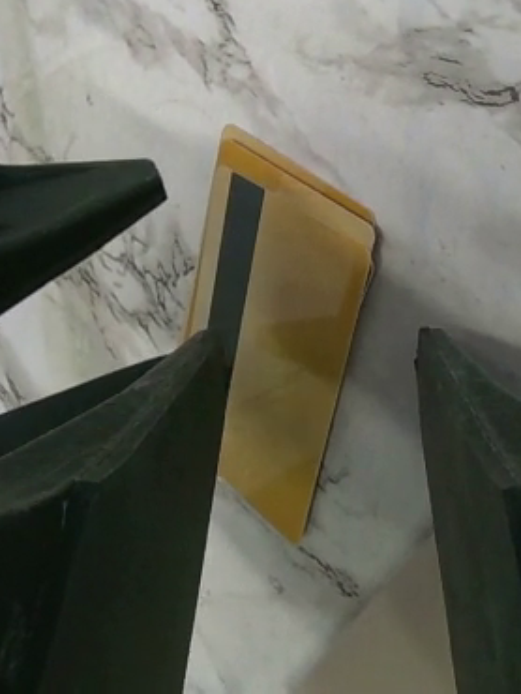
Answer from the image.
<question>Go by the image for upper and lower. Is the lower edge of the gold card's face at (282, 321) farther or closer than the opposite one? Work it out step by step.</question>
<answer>Normal (right, down, forward): [-0.76, 0.22, -0.61]
Result: farther</answer>
